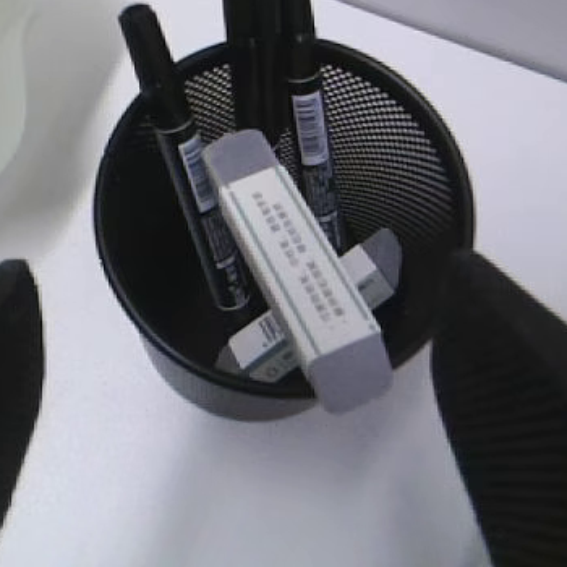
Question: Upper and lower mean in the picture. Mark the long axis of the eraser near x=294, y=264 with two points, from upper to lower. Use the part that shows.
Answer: x=225, y=135 and x=367, y=401

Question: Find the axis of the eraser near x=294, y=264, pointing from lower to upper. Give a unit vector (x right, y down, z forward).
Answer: (-0.43, -0.82, 0.38)

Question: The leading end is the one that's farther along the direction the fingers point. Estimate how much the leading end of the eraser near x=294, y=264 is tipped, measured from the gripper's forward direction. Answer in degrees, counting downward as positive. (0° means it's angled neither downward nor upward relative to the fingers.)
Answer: -29

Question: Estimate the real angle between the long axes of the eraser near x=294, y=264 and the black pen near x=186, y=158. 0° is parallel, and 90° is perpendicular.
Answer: 70°

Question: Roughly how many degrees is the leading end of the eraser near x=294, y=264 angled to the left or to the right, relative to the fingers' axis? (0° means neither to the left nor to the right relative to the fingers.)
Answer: left by 26°

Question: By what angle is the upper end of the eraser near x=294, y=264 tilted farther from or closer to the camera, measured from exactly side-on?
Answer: farther by 24°

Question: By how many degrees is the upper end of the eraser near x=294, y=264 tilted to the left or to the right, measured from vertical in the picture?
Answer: left by 28°

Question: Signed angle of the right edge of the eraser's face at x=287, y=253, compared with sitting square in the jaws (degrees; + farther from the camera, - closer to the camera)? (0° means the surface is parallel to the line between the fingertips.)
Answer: -5

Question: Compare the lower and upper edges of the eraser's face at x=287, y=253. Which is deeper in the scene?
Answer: upper

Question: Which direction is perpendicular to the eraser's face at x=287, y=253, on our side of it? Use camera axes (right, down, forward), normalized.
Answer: (-0.04, -0.42, -0.91)

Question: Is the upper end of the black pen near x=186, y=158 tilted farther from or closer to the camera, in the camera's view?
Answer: closer

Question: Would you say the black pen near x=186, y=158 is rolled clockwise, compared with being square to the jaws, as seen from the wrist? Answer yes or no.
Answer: no

